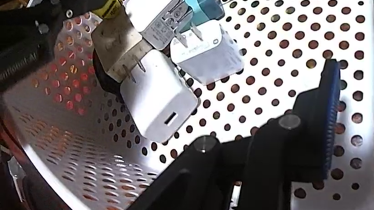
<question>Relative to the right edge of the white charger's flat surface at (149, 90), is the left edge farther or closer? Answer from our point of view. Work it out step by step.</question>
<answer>Normal (right, down, forward): x=-0.51, y=-0.23, z=-0.83
Result: farther</answer>
